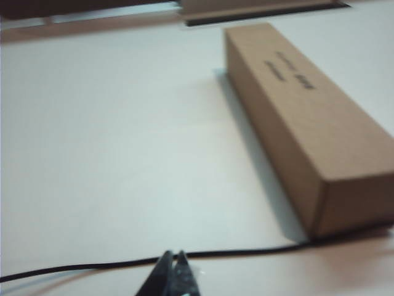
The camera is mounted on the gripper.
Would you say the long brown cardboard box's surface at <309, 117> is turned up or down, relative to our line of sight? Up
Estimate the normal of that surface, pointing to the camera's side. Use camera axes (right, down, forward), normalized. [-0.10, -0.75, -0.66]
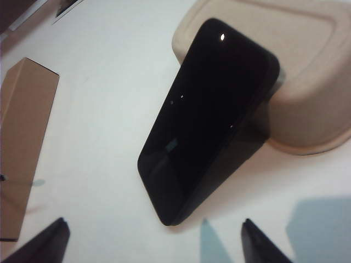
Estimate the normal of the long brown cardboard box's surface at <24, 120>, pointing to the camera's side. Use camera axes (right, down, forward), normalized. [0.81, -0.22, -0.54]
